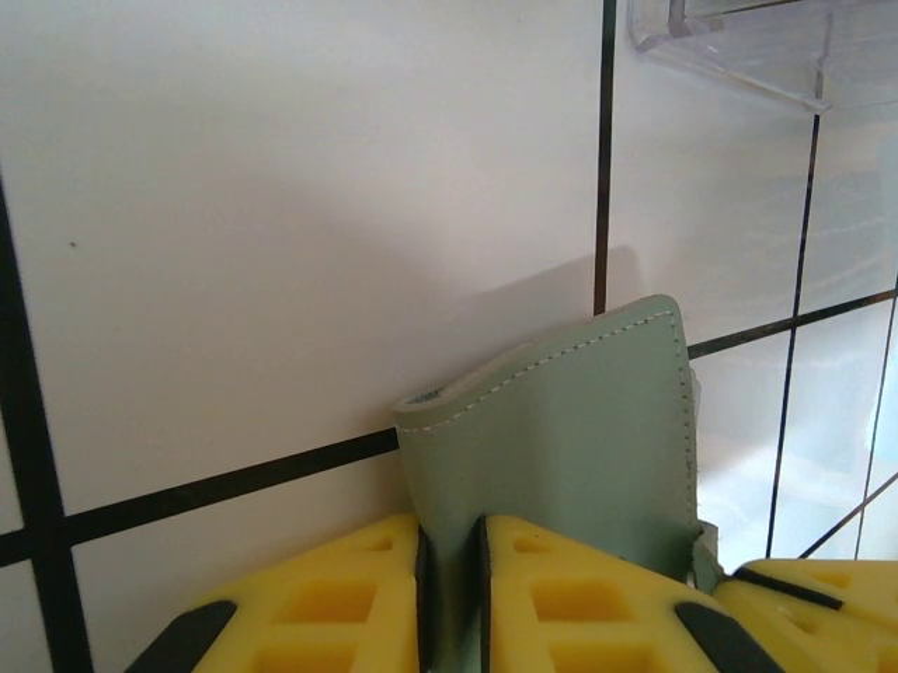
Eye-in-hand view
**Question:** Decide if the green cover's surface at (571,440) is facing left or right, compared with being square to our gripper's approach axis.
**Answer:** right

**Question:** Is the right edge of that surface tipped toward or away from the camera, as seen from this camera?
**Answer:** away

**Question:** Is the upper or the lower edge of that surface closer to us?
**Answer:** upper

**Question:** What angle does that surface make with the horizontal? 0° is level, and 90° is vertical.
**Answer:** 4 deg

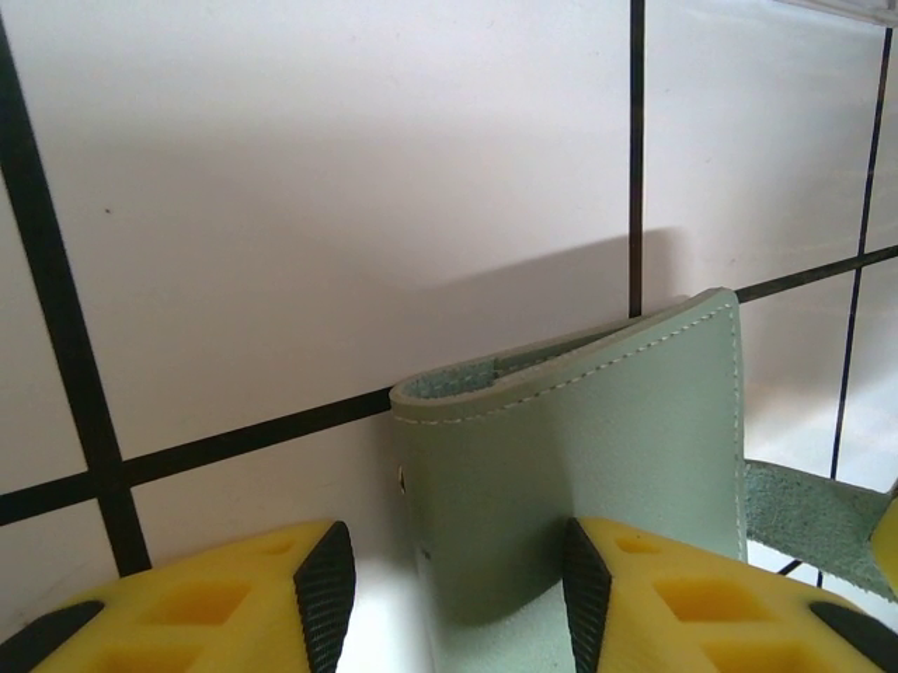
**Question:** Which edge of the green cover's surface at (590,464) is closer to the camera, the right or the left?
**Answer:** left

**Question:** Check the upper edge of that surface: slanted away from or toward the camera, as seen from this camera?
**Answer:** toward

